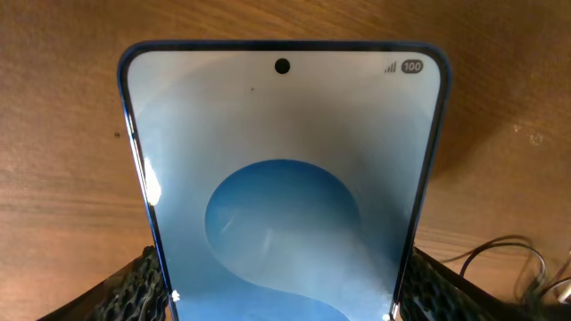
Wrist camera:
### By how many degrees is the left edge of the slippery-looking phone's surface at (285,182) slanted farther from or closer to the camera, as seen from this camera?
Farther by 1°

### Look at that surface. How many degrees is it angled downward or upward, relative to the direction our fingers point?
Up by 2°

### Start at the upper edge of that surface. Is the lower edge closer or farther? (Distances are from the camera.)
Farther

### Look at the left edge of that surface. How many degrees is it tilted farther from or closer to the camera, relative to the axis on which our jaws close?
0°

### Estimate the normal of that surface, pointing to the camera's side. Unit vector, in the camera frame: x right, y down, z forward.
x=-0.01, y=0.40, z=-0.92

